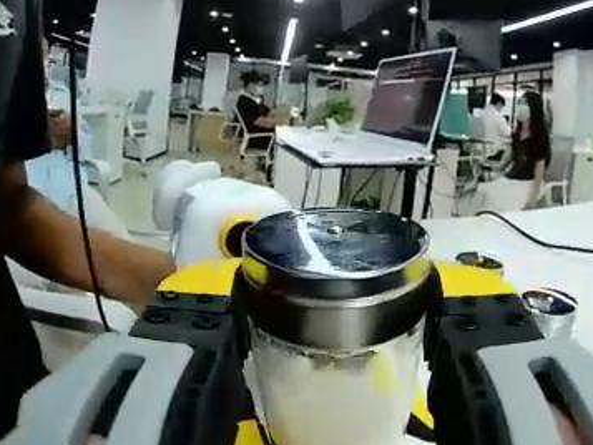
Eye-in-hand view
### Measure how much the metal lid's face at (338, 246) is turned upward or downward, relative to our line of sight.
Up by 55 deg.

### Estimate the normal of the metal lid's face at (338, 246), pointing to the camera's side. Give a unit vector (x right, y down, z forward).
x=-0.03, y=-0.86, z=-0.51

